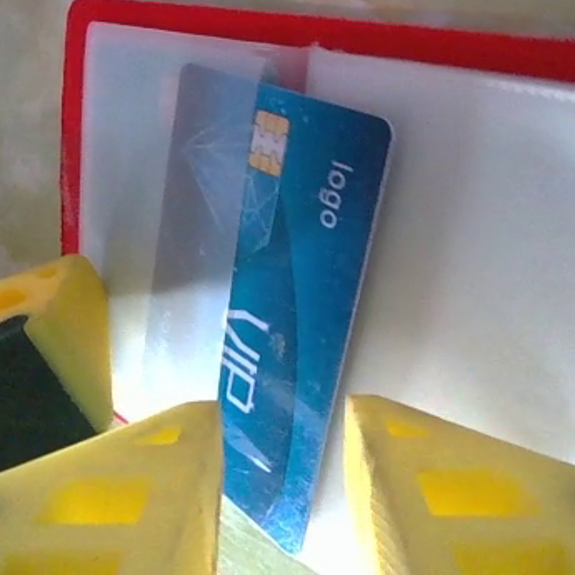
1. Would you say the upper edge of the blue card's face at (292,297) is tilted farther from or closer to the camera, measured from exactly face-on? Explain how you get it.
Normal (right, down, forward): [-0.61, 0.20, -0.76]
Result: Closer to the camera
